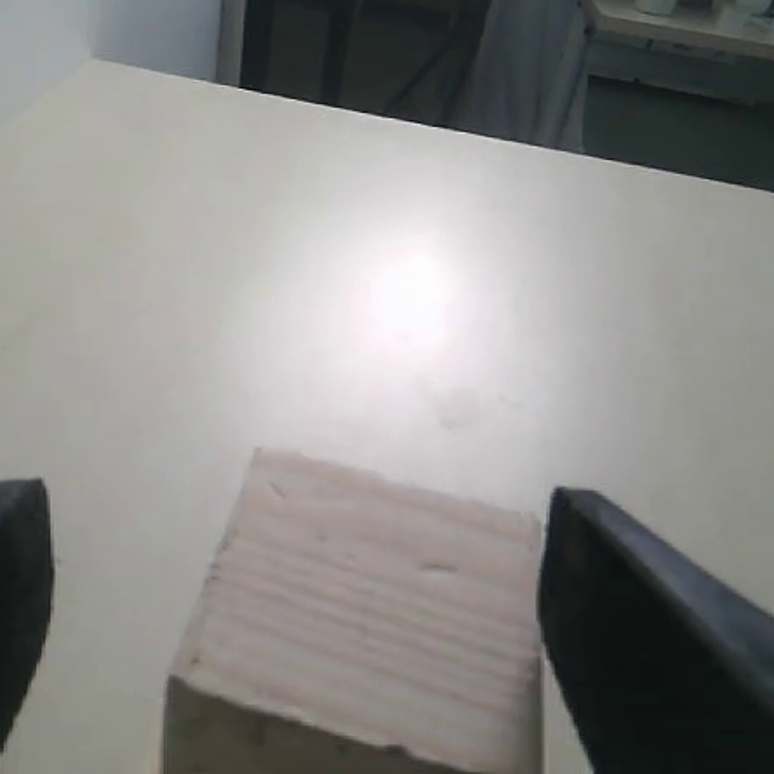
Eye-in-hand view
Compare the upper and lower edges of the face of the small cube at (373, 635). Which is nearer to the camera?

lower

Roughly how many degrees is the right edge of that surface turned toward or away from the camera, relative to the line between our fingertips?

3 deg away

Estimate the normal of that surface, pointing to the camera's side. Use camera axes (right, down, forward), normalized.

x=0.12, y=-0.77, z=-0.62

